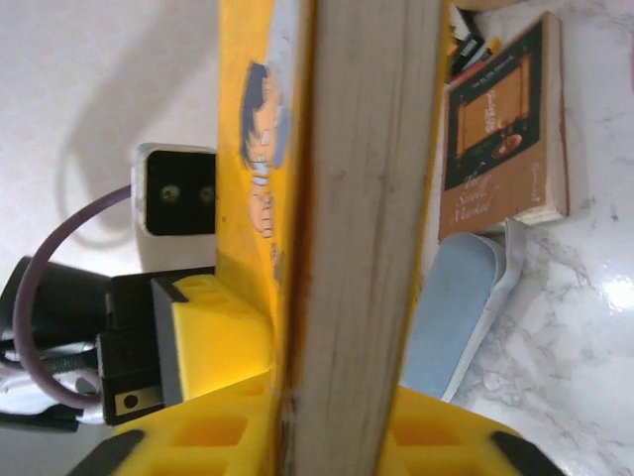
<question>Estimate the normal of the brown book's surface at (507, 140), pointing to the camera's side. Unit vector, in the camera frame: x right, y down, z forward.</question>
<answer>(-0.92, -0.26, -0.28)</answer>
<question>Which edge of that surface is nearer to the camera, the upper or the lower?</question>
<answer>the lower edge</answer>
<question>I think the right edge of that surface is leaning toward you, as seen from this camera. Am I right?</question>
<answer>yes</answer>
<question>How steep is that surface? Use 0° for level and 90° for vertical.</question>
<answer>7 degrees</answer>
